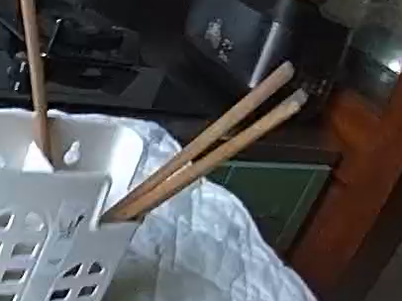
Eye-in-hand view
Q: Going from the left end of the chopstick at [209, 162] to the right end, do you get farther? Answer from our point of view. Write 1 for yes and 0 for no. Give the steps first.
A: Ends: right [307, 95]; left [106, 226]
Axis, left to right (right, down, forward): (0.79, -0.50, -0.35)
Result: 0
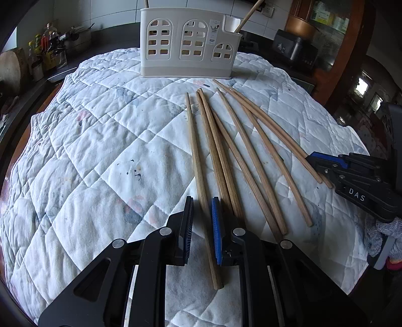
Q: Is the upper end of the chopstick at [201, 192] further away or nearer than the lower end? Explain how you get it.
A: Ends: upper [187, 92]; lower [218, 289]
Axis, lower to upper (right, down, forward): (-0.14, -0.82, 0.56)
Result: further away
